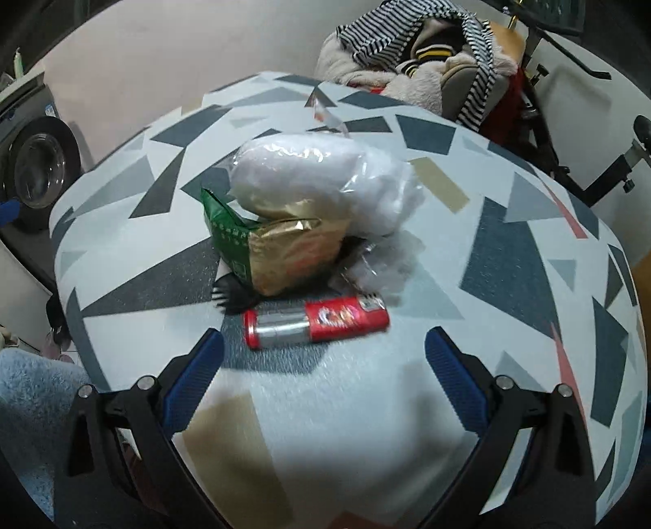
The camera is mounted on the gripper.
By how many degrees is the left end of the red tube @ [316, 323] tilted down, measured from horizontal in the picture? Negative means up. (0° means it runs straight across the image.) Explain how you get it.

Ends: left [243, 334]; right [388, 310]
Result: 9

